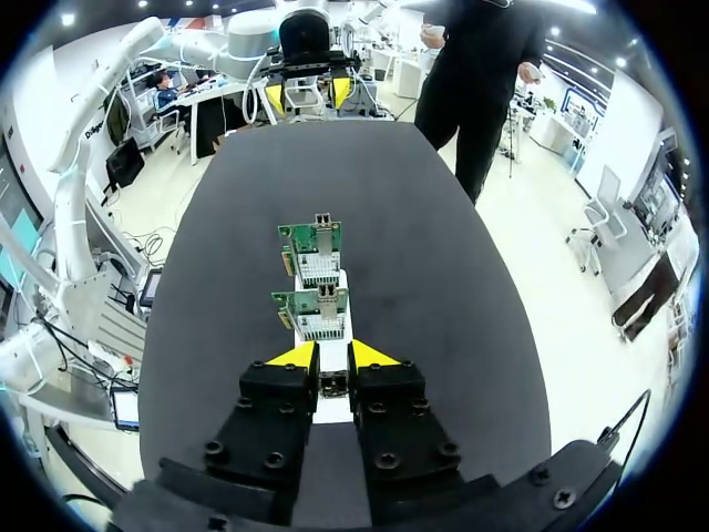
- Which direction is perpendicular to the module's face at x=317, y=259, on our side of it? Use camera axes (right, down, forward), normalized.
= (0.08, 0.82, -0.57)
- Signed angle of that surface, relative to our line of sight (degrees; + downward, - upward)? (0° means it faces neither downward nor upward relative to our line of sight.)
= 53
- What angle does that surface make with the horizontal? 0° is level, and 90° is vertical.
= 88°
